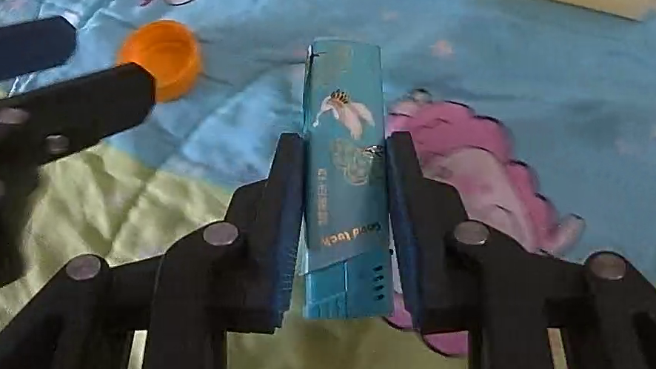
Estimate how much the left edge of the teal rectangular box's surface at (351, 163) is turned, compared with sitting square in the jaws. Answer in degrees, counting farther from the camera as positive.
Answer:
-7
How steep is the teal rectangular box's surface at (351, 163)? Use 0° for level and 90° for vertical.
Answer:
10°
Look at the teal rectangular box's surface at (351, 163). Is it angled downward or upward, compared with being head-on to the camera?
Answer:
up
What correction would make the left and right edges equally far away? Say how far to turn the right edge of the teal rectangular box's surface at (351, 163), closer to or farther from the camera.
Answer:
turn it closer to the camera by 8°
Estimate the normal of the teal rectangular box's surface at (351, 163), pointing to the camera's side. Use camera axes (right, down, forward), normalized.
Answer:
(0.08, -0.25, -0.96)
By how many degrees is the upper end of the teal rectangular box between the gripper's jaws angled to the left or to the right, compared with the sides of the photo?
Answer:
left by 1°
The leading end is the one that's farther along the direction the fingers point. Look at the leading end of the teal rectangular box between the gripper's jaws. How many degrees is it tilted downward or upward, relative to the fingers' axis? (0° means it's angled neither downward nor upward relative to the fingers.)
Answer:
up by 42°
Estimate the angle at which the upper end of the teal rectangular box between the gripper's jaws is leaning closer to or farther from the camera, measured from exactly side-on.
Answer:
farther by 16°
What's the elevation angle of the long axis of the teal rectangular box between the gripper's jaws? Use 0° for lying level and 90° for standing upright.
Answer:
5°
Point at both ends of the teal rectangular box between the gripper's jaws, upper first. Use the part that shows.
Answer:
(346, 39) and (348, 318)
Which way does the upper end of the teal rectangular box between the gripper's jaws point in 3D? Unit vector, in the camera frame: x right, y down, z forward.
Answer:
(0.01, -0.97, 0.24)
